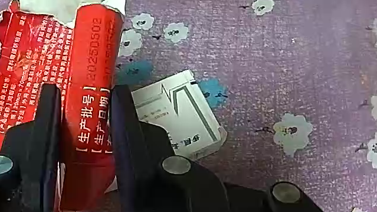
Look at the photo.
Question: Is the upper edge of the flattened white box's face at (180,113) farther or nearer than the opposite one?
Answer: Farther.

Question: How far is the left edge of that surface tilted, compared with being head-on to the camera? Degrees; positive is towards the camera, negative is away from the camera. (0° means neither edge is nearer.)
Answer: -2

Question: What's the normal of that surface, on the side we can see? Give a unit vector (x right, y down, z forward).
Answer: x=-0.02, y=-0.58, z=-0.82

